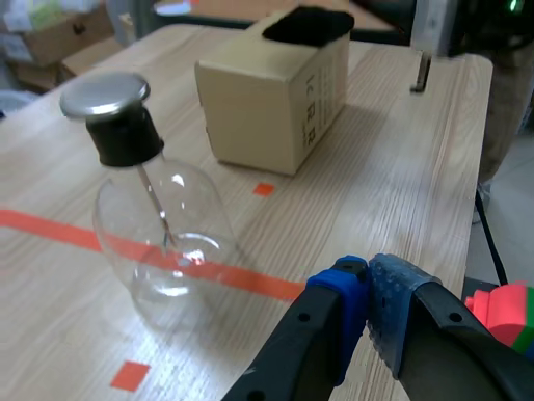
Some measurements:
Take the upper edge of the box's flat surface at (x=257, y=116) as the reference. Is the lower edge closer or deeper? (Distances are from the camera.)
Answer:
Deeper.
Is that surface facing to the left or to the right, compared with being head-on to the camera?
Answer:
To the left.
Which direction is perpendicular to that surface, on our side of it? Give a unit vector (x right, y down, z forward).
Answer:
x=-0.44, y=0.56, z=-0.70
